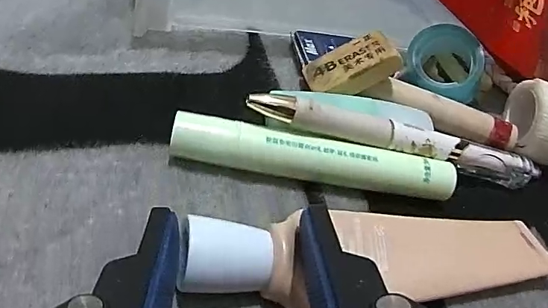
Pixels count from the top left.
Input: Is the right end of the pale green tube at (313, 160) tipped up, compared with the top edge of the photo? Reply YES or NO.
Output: NO
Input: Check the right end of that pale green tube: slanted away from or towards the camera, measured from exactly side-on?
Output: away from the camera
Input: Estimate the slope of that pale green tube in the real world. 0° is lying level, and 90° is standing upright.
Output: 1 degree
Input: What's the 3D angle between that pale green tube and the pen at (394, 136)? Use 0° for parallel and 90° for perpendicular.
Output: 8 degrees
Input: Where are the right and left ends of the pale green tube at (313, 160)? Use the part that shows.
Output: (455, 182) and (171, 134)
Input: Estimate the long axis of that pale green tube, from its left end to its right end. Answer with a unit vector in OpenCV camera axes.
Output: (0.97, 0.17, 0.17)
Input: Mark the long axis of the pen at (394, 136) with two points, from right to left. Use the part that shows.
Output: (539, 175) and (247, 98)
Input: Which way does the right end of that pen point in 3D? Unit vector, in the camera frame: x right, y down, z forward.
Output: (0.93, 0.21, 0.30)
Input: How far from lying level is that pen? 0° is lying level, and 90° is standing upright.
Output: 6 degrees
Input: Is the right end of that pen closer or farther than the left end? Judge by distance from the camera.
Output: farther
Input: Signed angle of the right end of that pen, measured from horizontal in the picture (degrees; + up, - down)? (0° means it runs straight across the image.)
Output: -15
